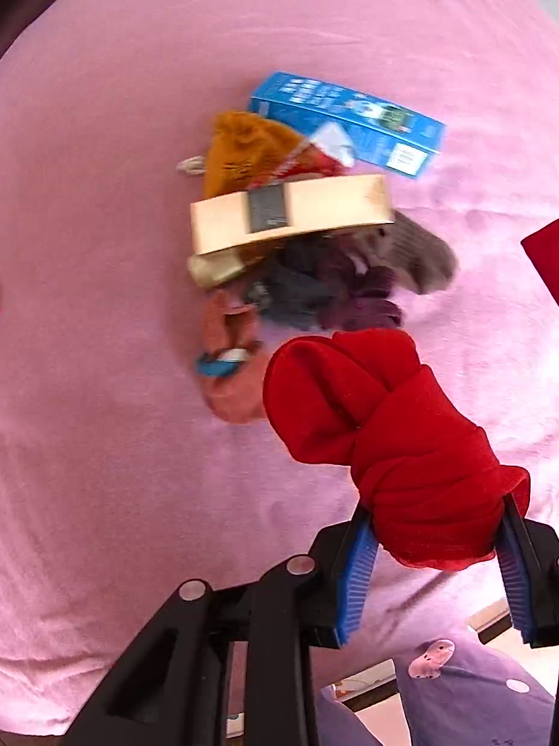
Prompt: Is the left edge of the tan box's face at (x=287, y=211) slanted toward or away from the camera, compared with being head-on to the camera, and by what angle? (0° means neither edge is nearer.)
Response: 3 degrees toward the camera.

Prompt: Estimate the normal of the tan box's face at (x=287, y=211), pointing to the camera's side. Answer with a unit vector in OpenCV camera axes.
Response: [0.02, 0.09, -1.00]

